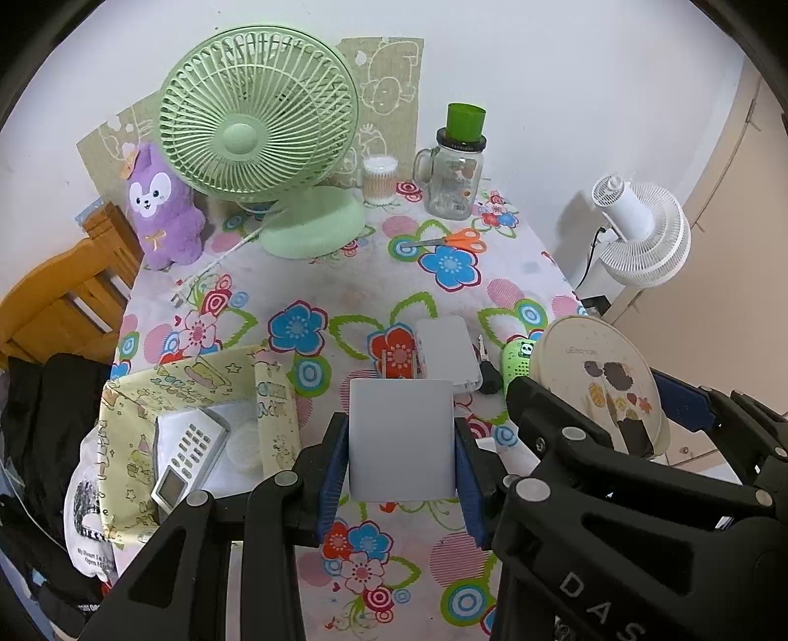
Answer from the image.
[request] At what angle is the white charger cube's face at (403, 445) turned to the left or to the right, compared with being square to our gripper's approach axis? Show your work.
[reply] Normal (right, down, forward): (0.00, -0.39, -0.92)
Fingers: (0.00, -0.19, 0.98)
Result: 0°
